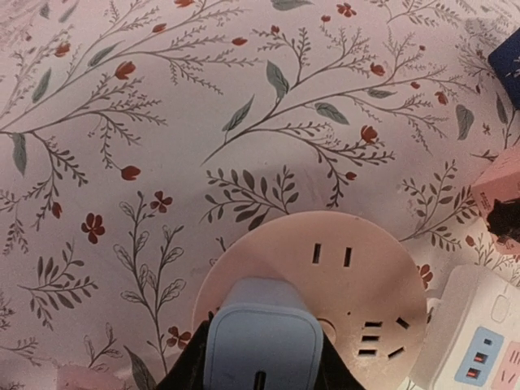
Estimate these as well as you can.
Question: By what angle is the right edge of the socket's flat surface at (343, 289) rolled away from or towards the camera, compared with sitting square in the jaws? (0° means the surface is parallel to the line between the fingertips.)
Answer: towards by 1°

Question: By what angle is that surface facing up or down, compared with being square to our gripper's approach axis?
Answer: up by 35°

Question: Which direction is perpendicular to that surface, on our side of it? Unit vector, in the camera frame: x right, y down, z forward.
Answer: x=-0.01, y=-0.15, z=-0.99

